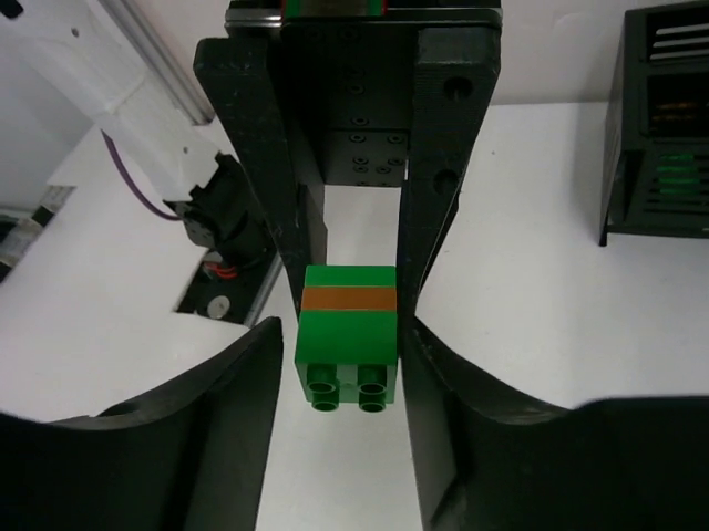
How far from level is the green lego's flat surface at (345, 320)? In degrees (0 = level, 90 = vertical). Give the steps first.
Normal (right, down, forward): (-0.03, -0.64, -0.77)
Up: (-0.30, -0.54, -0.79)
Result: 17°.
